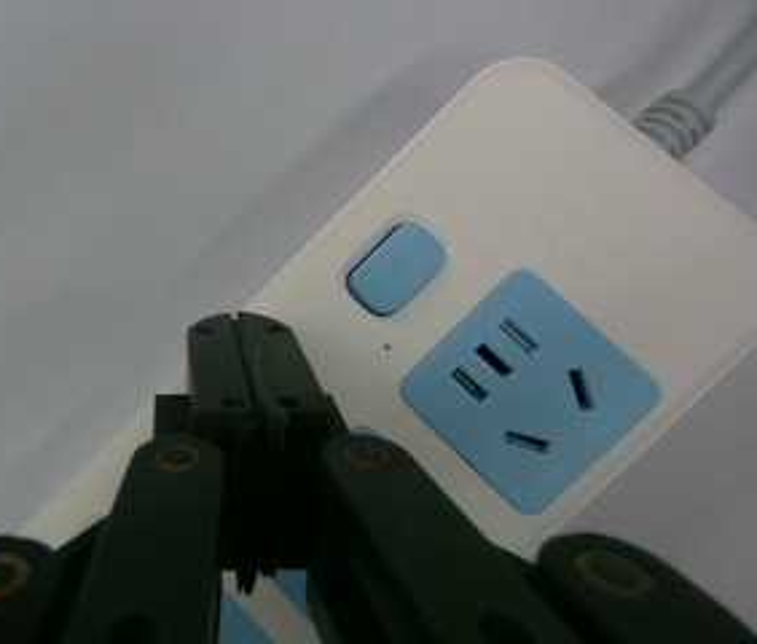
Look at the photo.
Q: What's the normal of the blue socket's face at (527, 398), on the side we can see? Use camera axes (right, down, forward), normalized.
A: (0.17, -0.07, -0.98)
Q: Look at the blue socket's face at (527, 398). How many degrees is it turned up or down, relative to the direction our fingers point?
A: 21 deg up.
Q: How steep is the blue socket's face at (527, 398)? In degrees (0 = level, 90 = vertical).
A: 1 deg.
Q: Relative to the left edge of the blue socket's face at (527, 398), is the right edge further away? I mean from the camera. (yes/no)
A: Yes.
